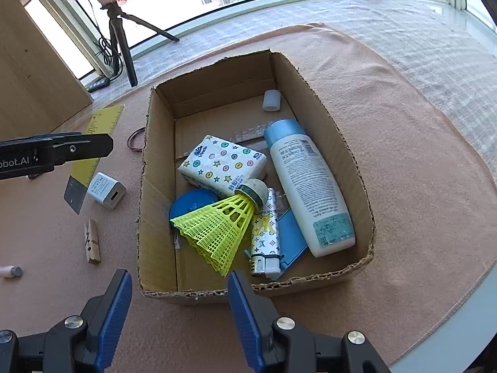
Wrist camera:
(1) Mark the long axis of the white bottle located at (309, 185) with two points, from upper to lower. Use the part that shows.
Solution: (276, 121) and (336, 253)
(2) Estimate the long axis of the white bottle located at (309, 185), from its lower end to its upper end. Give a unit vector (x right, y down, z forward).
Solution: x=-0.23, y=-0.77, z=0.59
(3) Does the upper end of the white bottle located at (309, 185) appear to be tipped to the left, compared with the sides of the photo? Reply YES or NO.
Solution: YES
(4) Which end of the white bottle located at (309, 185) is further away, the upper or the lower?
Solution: upper
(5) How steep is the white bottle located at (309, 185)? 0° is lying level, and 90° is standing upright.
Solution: 2°
